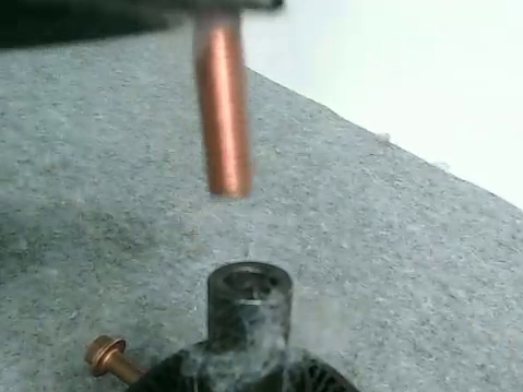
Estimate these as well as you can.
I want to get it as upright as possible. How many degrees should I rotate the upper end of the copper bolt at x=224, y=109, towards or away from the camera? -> Turn it towards the camera by 28°.
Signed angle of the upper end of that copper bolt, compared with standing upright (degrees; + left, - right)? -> 13
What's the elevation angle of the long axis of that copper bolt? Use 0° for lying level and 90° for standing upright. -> 60°.
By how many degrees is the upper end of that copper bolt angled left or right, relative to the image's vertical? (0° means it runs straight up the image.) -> Left by 4°.
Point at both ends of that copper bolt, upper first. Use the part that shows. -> x=218, y=11 and x=230, y=197
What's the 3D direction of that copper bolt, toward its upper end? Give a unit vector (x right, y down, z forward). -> (-0.04, -0.99, -0.09)
